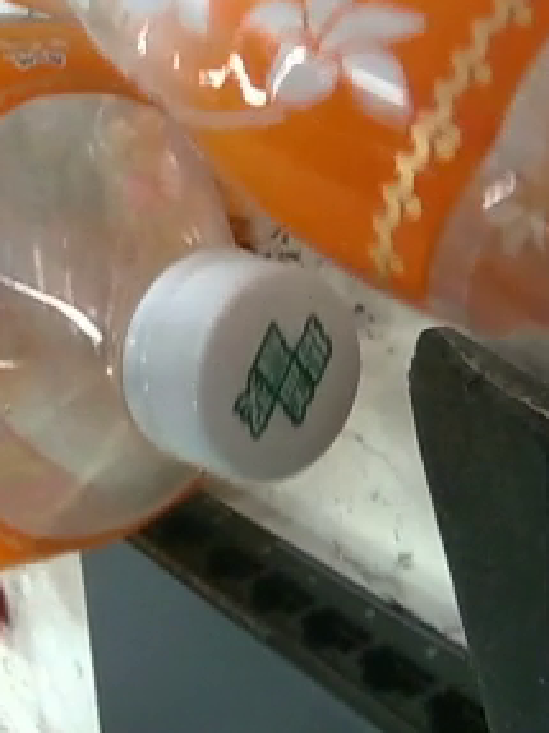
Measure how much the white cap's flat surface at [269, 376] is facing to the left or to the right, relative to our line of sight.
41° right.
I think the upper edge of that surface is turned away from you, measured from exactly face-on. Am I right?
No.
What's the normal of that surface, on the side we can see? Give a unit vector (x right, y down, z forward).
[0.65, 0.13, -0.75]
